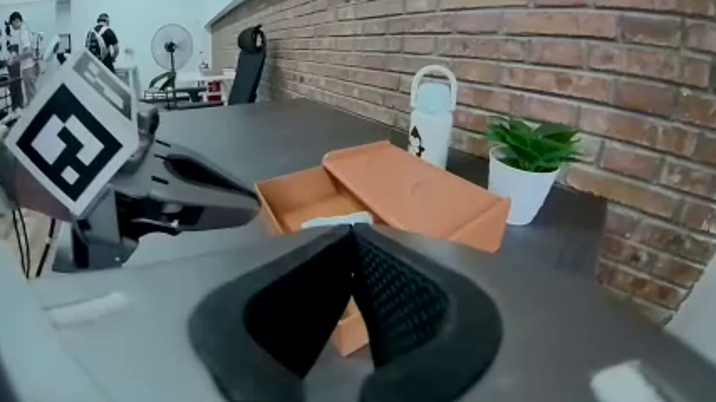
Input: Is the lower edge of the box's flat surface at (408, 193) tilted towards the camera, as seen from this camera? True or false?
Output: true
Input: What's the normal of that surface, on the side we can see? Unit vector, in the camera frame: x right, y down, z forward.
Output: (0.02, -0.82, -0.58)
